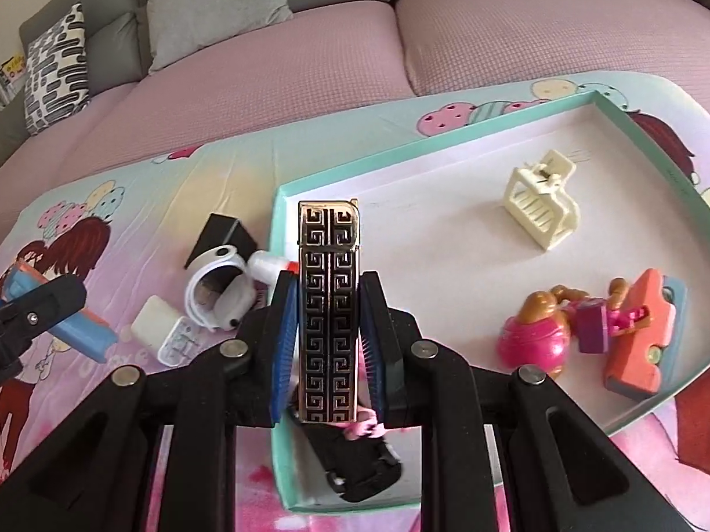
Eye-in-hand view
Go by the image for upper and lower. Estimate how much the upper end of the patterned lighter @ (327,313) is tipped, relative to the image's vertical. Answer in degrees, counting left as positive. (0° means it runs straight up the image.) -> -1
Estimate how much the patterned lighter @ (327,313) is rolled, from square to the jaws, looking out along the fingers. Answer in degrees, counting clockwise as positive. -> 1
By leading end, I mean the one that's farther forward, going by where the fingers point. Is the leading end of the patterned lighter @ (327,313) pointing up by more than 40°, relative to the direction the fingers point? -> yep
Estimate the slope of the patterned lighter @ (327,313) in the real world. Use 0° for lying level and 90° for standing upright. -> 28°
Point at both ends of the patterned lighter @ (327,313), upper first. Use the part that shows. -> (329,200) and (326,425)
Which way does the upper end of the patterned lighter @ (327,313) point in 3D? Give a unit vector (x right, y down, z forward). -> [0.00, -1.00, 0.08]
